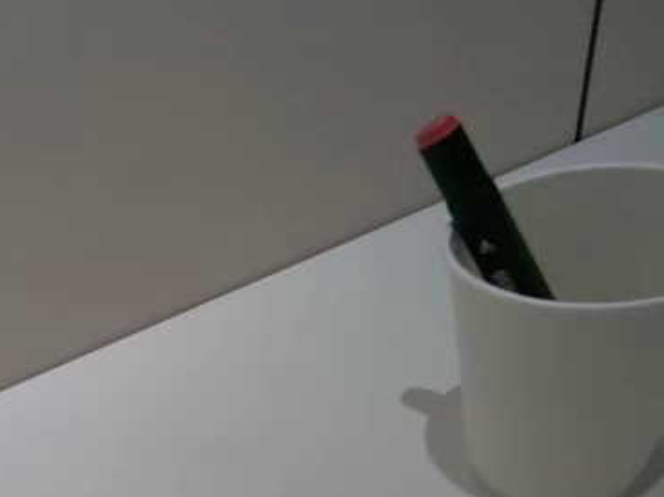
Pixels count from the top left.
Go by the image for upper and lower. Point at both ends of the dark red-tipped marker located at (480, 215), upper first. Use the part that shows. (427, 123) and (533, 307)
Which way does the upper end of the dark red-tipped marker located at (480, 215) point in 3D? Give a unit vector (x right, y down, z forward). (-0.53, -0.82, -0.23)
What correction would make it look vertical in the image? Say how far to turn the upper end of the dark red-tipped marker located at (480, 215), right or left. Turn it 30 degrees right
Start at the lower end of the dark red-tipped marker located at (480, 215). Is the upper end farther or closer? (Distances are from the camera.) Closer
